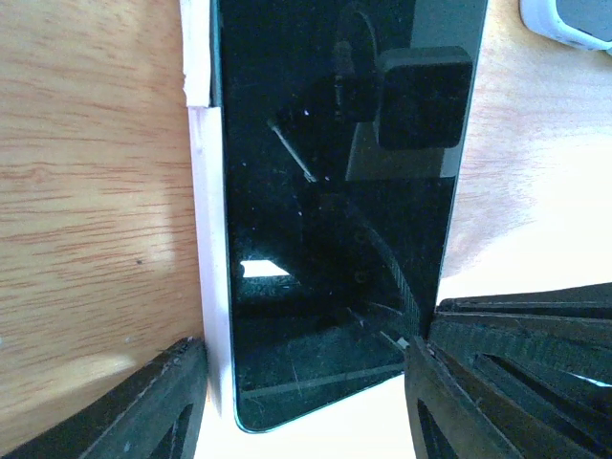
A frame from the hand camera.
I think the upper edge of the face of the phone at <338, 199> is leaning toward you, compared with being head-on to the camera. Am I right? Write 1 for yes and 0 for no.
1

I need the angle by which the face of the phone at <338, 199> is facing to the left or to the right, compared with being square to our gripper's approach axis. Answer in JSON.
{"direction": "right", "degrees": 32}

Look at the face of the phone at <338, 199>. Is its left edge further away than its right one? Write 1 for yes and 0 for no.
0

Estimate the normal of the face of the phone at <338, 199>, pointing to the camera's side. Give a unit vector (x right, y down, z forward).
[0.52, 0.31, -0.80]

